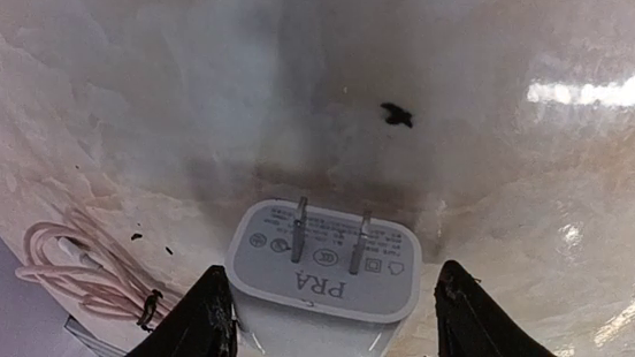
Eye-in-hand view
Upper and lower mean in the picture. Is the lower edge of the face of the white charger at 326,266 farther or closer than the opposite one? Closer.
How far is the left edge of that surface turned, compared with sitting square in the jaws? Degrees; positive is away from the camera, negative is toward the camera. -10
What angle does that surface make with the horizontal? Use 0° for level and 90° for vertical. 79 degrees.
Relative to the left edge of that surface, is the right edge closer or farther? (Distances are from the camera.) Farther.
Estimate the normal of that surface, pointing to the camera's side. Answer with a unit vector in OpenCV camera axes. [0.13, -0.51, -0.85]
